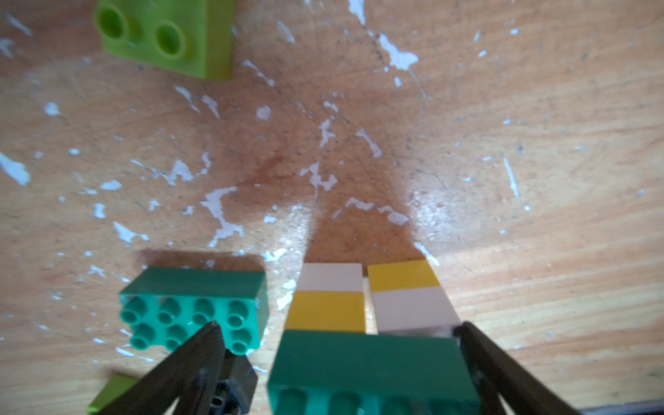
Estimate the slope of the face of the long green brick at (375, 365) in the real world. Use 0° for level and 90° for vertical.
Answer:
90°
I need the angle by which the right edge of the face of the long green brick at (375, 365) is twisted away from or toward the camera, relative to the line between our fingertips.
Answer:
2° toward the camera
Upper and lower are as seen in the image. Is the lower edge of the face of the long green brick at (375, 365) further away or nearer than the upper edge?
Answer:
Nearer
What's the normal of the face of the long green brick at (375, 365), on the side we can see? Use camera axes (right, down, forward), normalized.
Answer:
(-0.04, -0.91, -0.41)
